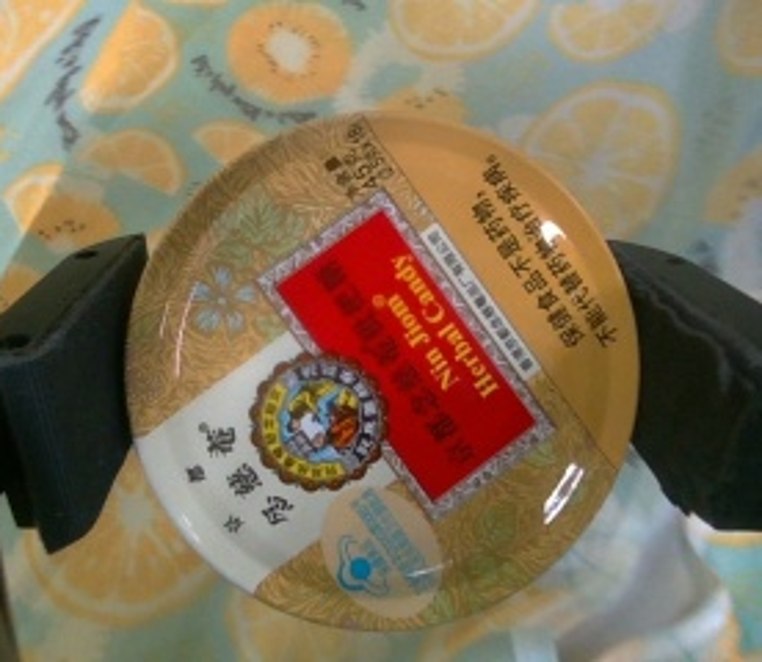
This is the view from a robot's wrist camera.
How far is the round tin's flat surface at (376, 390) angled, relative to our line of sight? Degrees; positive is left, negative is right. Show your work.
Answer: Normal (right, down, forward): (0.14, -0.03, -0.99)
Result: -8
